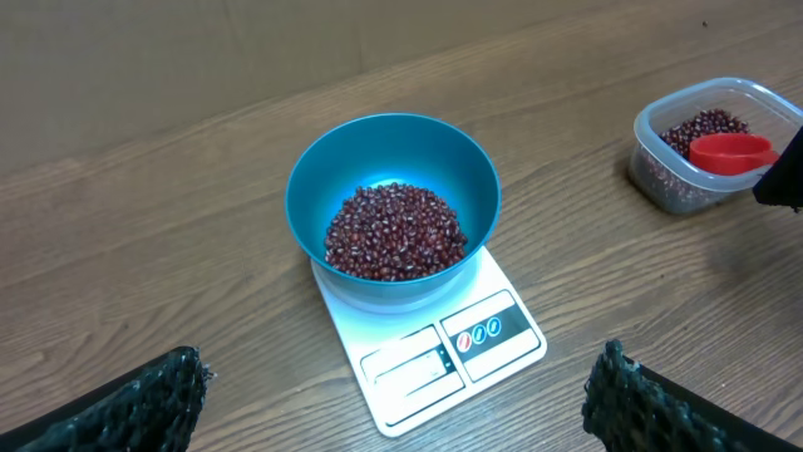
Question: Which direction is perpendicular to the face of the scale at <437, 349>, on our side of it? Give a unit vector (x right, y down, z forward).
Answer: [0.02, -0.47, -0.88]

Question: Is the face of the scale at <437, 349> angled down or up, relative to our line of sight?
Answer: Up.

